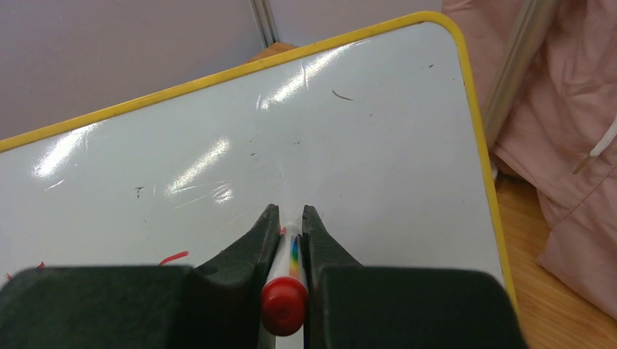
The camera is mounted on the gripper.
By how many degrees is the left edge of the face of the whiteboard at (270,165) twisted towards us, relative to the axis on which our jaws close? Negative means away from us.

5

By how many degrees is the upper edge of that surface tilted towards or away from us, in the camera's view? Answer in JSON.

{"direction": "towards", "degrees": 7}

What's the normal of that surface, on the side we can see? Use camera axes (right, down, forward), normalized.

(0.10, 0.15, -0.98)

